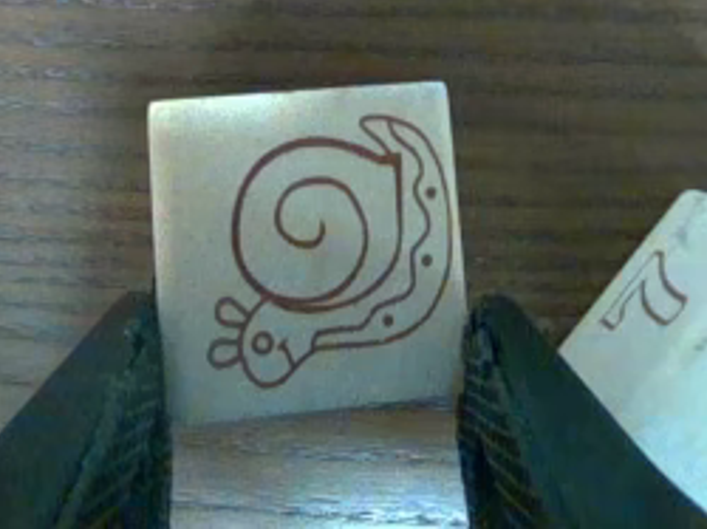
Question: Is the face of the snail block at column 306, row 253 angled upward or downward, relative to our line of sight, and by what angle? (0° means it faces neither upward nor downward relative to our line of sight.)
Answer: Downward by 5 degrees

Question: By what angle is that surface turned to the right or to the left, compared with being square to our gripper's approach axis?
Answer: To the right by 6 degrees

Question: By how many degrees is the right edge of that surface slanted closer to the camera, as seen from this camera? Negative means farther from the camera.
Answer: -5

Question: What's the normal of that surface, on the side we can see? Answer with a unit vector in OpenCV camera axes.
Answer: (0.13, 0.10, -0.99)

